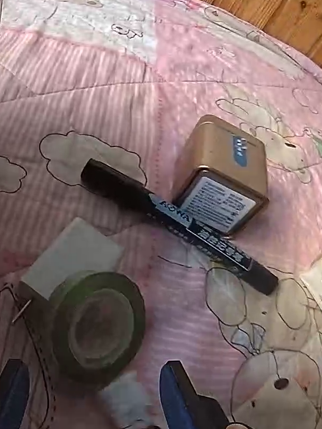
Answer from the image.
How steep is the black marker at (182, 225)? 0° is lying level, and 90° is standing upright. 0°
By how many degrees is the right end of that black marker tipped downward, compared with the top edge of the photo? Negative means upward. 32
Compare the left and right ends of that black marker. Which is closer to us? left
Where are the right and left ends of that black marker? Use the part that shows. (276, 288) and (83, 168)
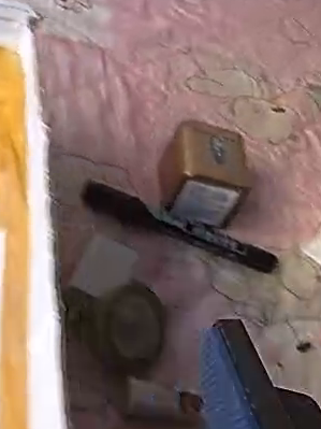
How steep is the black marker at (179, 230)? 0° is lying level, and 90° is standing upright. 1°
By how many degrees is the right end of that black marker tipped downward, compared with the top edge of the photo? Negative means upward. 21
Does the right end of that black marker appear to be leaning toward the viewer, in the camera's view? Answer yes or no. no
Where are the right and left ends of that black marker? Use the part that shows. (278, 267) and (80, 193)
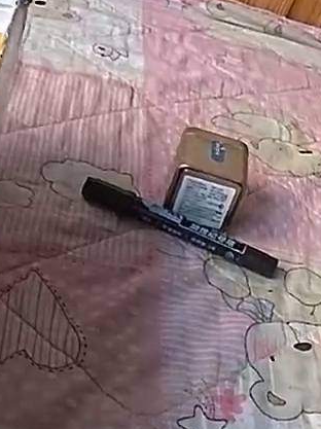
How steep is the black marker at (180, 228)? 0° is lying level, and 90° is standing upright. 0°
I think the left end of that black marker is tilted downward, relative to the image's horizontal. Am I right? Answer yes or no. no
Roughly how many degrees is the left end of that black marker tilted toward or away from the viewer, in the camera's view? 0°
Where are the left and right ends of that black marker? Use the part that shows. (82, 186) and (278, 271)
